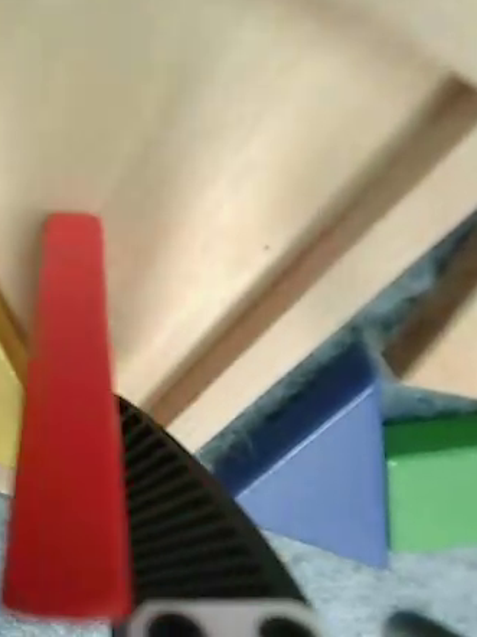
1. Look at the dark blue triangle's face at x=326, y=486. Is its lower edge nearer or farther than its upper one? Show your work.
Normal (right, down, forward): x=0.16, y=0.65, z=-0.74
Result: farther
